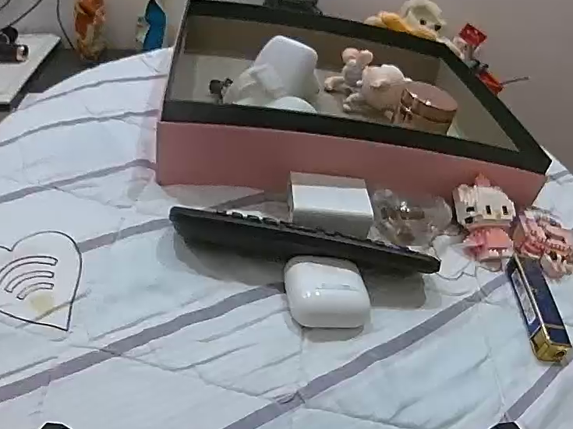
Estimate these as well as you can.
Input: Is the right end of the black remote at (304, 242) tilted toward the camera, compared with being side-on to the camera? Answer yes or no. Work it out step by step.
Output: Ends: right (440, 266); left (168, 220)
Axis, left to right (right, down, forward): [0.98, 0.17, 0.12]
Result: no
